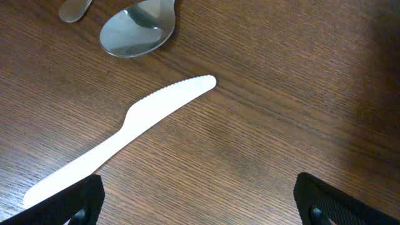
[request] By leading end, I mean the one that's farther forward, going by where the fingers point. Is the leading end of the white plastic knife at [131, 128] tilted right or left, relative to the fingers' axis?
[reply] Right.
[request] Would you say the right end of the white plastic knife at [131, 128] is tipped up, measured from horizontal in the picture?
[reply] Yep.
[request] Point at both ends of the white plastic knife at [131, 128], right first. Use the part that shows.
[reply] [209, 70] and [25, 208]
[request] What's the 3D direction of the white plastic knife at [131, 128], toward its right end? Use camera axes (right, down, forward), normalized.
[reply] [0.80, -0.60, 0.02]
